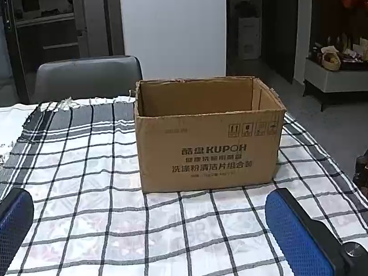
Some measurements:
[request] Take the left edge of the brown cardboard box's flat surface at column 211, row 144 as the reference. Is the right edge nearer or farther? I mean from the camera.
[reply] Farther
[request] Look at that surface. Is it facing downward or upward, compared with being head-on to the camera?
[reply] Down
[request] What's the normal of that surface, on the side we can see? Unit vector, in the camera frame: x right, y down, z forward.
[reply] [0.10, 0.55, -0.83]
